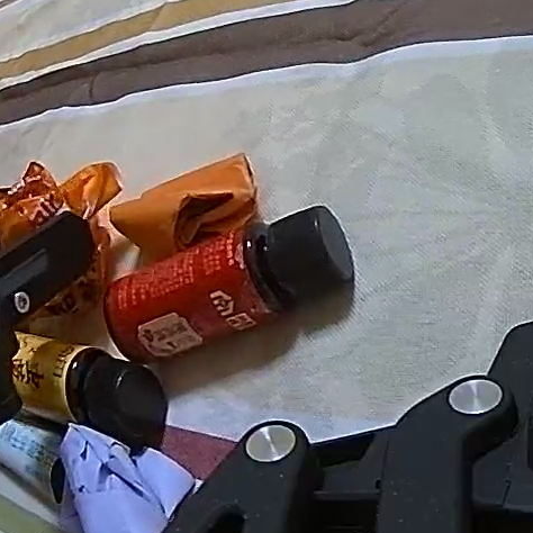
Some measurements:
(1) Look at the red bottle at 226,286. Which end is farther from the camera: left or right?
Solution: Left.
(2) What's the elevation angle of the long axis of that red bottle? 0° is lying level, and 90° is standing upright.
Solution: 2 degrees.
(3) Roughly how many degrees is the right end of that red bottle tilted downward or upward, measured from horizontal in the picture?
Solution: Up by 24 degrees.
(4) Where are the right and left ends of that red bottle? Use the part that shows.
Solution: 344,234 and 111,337
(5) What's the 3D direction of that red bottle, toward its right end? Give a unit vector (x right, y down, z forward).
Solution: (0.85, -0.36, -0.38)
